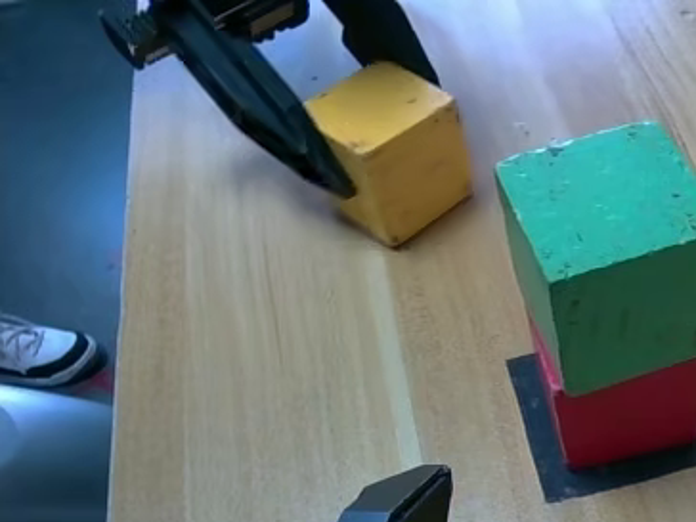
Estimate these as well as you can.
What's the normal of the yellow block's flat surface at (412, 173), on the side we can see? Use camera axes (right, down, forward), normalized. x=0.55, y=0.41, z=-0.73
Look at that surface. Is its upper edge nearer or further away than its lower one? Nearer
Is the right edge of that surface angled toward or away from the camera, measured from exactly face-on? Away
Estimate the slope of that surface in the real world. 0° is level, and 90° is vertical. 89°
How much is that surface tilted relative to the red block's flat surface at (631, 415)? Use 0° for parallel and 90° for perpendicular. 33°
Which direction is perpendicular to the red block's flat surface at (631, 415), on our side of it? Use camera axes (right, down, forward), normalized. x=0.04, y=0.67, z=-0.74
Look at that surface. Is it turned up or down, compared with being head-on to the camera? Down
